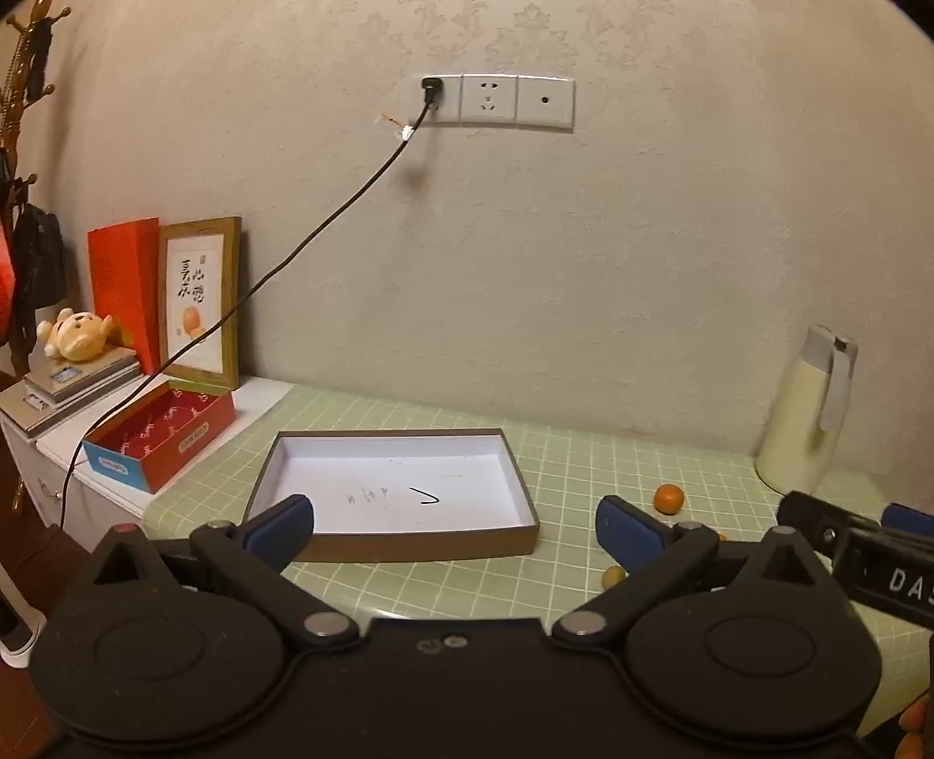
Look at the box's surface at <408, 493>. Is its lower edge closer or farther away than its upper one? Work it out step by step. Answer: Normal (right, down, forward): x=0.06, y=-0.91, z=-0.41
Result: closer
